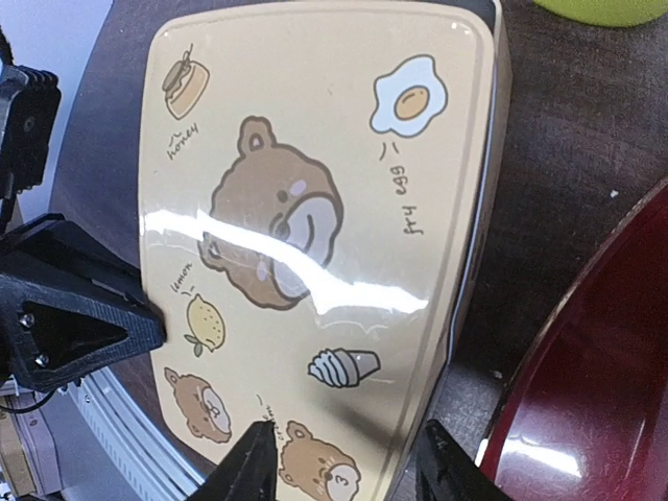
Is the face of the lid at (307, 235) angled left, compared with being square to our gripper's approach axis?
Yes

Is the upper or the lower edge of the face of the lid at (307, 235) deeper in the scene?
The lower edge

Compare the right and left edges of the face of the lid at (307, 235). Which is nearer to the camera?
The right edge

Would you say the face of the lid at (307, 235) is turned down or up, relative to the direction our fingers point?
Up

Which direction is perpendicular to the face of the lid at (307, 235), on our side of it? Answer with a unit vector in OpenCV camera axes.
(-0.41, 0.19, -0.89)

